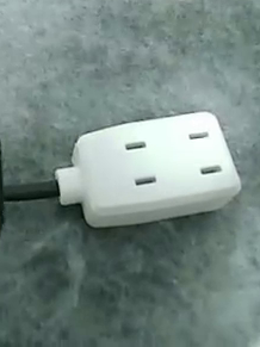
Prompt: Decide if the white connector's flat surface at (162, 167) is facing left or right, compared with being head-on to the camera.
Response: Right.

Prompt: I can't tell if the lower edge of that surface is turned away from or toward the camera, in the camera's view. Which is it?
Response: Toward the camera.

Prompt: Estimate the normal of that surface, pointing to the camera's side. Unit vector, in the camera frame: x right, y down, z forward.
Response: (0.16, -0.34, -0.92)

